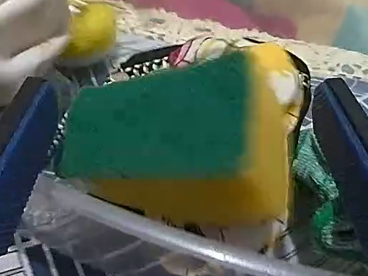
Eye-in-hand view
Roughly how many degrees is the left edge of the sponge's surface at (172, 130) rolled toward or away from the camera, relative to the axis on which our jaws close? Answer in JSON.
{"direction": "away", "degrees": 31}
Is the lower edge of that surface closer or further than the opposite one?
closer
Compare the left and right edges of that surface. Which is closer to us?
right
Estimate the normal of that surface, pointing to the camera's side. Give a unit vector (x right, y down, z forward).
x=-0.51, y=-0.42, z=-0.75
